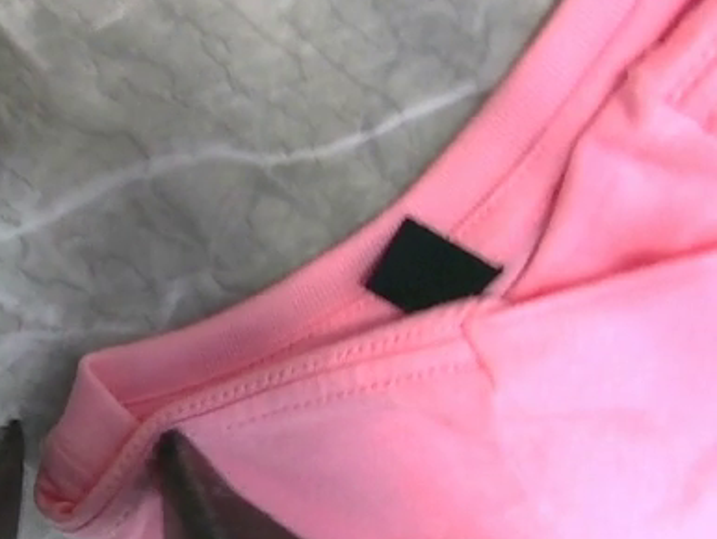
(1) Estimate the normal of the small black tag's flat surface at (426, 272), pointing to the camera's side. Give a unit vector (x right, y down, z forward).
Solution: x=0.14, y=0.20, z=-0.97
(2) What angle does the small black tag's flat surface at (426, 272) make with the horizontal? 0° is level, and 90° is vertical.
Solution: 14°
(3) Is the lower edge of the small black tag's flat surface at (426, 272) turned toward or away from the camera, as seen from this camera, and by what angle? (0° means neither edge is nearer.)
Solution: 12° away from the camera
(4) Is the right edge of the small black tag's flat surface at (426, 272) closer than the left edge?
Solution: no
